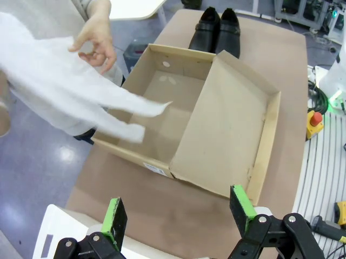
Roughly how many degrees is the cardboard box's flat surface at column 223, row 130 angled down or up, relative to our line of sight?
12° up.

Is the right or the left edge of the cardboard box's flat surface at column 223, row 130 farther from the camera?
Right.

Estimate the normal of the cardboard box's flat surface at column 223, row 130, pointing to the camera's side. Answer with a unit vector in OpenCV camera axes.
[0.40, -0.18, -0.90]

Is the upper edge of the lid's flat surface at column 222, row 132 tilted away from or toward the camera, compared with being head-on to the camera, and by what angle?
12° away.

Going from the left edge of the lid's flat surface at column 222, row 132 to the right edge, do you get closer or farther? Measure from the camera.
Farther.

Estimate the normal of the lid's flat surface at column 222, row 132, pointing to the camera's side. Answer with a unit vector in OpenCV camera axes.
[0.39, -0.18, -0.90]

